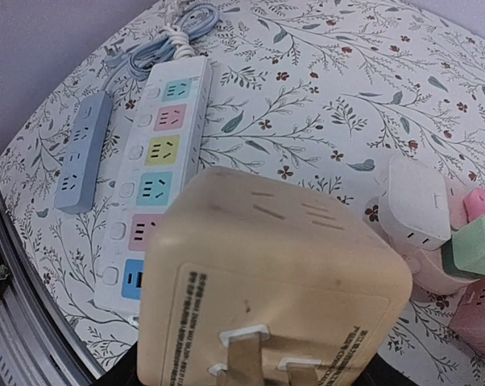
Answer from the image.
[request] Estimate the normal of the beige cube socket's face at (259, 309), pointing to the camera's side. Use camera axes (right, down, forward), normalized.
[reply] [0.03, 0.25, -0.97]
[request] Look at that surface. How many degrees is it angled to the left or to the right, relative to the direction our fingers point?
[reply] 2 deg to the right
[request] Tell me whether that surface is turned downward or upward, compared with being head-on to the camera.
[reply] downward
